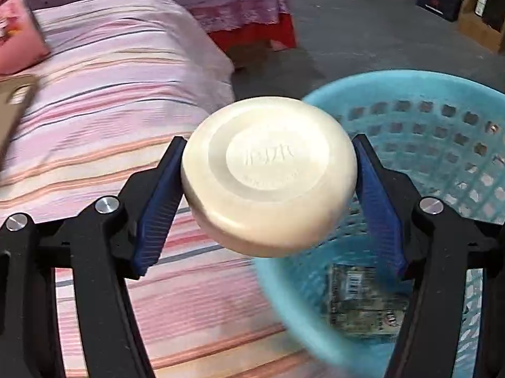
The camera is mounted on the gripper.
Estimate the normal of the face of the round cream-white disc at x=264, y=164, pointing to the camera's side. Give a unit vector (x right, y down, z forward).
(-0.11, -0.39, -0.91)
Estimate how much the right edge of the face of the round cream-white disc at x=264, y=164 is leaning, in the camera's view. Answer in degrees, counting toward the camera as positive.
5
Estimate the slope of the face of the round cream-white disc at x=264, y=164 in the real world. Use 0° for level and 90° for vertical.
12°
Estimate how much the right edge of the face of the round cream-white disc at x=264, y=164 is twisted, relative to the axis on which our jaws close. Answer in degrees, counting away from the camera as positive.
-5
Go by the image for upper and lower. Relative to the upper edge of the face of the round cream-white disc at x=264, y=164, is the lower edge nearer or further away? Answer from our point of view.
Nearer
